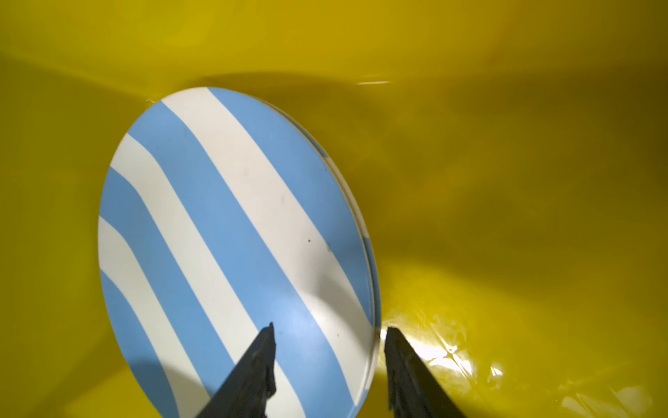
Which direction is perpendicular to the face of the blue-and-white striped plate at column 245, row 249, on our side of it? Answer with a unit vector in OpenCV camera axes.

(-0.36, 0.10, -0.93)

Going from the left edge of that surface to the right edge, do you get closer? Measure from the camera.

yes

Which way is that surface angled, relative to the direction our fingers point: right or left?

left

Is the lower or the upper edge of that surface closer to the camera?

the upper edge

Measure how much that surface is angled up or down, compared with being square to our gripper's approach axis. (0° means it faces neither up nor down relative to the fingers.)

up by 21 degrees

